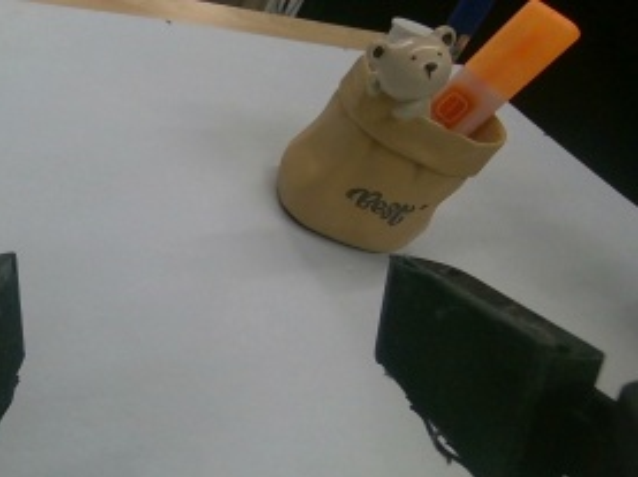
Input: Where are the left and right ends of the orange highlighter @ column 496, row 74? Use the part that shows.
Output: column 442, row 126 and column 561, row 13
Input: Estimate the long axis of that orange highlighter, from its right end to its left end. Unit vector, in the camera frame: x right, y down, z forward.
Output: [-0.65, 0.66, 0.37]
